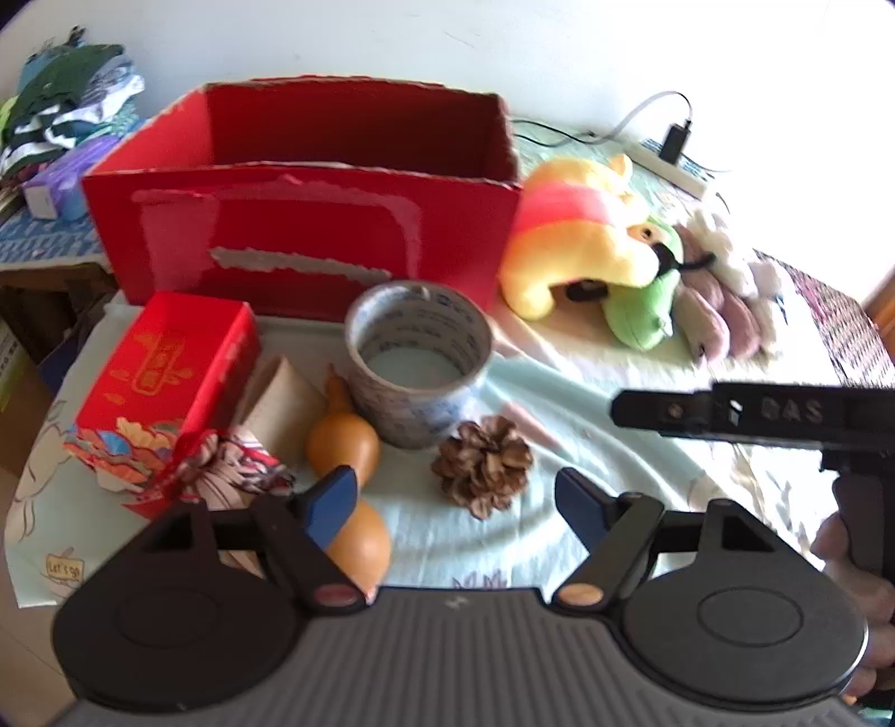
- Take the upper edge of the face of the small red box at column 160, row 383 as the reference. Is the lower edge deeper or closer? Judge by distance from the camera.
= Closer
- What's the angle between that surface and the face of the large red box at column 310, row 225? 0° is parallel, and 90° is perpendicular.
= 86 degrees
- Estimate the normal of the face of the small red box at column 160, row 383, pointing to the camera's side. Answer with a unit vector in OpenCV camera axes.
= [0.11, -0.57, -0.81]
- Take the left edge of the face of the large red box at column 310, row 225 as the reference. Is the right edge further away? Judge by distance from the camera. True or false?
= False
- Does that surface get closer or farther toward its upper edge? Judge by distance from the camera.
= Closer
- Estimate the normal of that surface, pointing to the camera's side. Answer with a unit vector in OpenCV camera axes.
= [-0.08, 0.77, -0.63]
